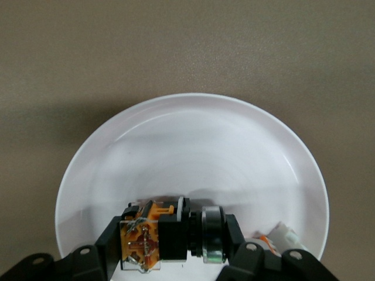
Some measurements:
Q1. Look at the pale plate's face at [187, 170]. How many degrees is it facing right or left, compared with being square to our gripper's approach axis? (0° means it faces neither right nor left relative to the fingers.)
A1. 1° right

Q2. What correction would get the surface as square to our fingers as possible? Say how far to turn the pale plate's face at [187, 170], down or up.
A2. Turn it 7° up

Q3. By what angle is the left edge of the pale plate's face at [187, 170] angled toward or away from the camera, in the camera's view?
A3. 2° toward

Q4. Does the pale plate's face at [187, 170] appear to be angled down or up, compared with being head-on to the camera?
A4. Down

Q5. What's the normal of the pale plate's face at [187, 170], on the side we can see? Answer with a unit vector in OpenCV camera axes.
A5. x=0.02, y=0.23, z=-0.97

